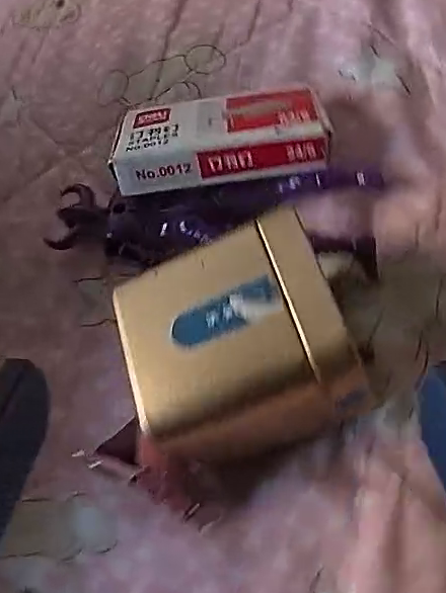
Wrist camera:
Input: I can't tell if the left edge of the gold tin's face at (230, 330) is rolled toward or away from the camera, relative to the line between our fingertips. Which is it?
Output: away
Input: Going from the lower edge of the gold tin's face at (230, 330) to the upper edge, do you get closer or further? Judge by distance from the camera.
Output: further
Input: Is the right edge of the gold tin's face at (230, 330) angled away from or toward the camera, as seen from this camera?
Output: toward
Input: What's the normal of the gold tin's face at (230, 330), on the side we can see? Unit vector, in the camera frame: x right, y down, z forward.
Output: x=-0.33, y=-0.37, z=-0.87
